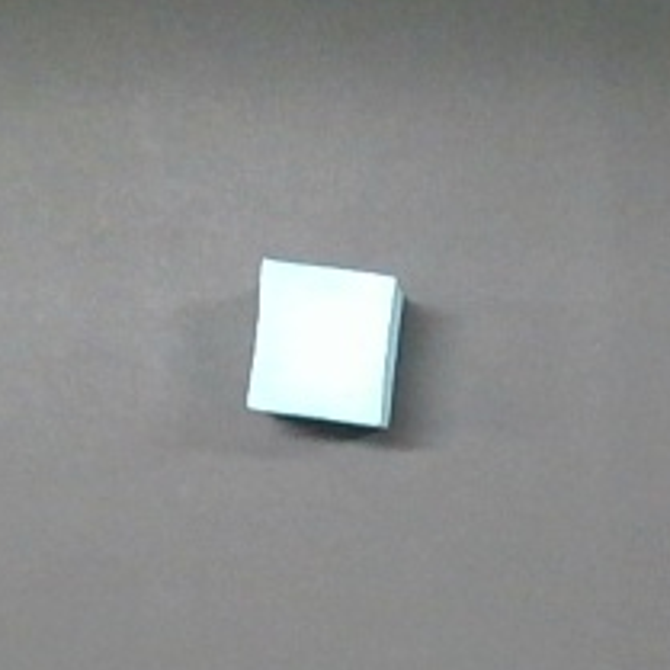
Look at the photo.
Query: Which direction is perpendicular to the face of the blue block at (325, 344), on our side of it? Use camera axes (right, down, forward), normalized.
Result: [-0.11, -0.08, -0.99]
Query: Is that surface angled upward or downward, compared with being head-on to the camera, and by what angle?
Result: 4° up
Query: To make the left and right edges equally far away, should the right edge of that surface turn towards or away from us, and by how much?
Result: turn it 7° away from us
